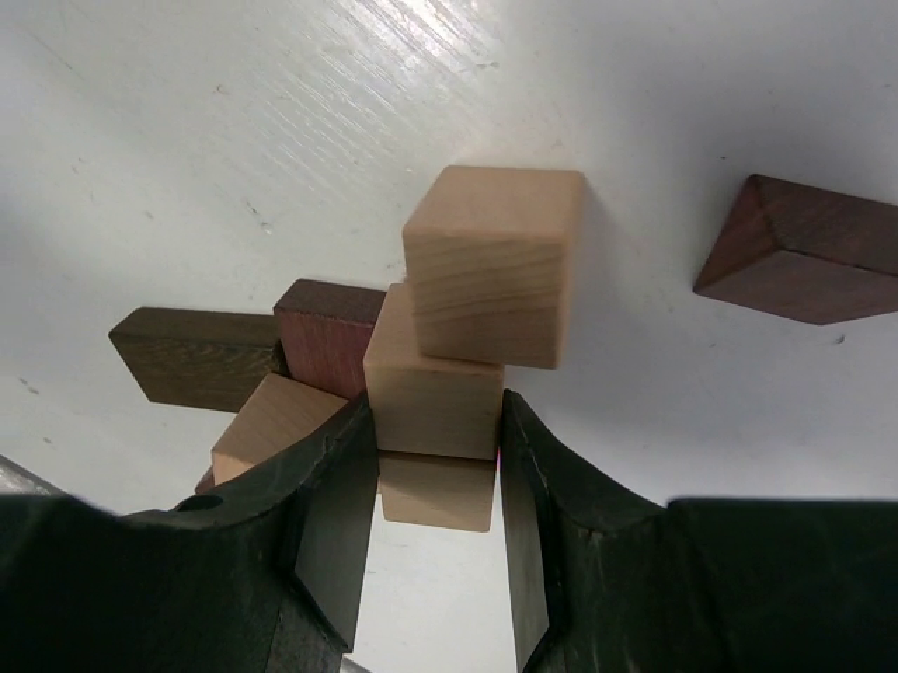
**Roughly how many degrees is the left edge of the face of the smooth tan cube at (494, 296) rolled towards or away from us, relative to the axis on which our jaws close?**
Away by 13 degrees

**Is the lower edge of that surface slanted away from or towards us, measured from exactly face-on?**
Away

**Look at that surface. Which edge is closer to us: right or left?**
Right

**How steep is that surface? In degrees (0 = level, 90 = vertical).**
3 degrees

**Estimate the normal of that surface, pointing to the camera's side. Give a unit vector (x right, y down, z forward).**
(-0.25, 0.66, -0.71)

